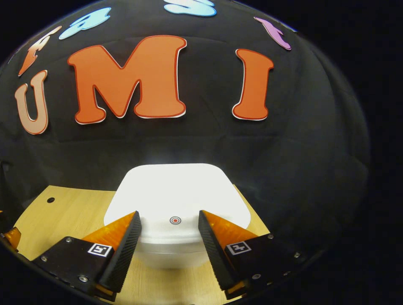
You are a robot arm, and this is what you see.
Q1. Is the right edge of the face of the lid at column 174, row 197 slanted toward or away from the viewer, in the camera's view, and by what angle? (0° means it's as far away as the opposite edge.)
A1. 1° away

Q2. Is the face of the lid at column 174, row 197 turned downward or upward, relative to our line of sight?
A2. up

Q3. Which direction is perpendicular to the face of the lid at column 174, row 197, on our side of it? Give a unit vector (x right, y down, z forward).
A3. [0.08, -0.93, -0.36]

